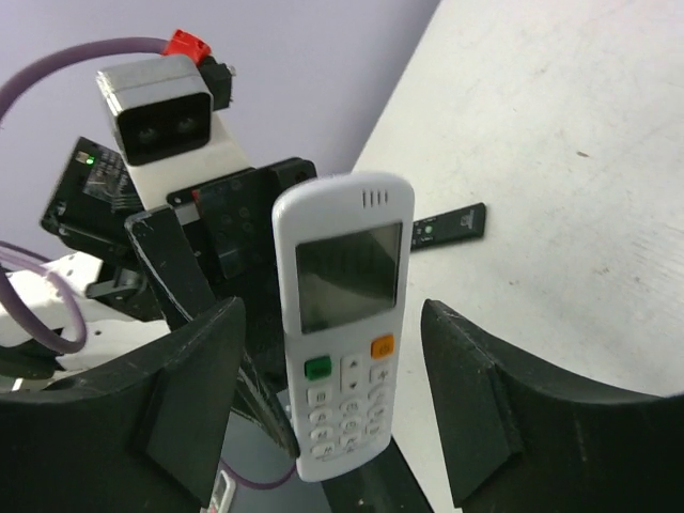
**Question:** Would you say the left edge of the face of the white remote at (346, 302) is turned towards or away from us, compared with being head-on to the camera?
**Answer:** Towards

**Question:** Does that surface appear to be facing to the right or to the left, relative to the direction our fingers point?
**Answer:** Right

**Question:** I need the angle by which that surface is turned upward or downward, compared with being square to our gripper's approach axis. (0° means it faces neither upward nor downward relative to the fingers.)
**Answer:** 19 degrees up

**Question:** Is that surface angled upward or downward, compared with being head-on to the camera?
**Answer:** Down

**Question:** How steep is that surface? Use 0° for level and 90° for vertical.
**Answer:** 87 degrees

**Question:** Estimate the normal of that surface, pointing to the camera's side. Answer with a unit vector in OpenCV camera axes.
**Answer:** (0.37, 0.48, -0.80)

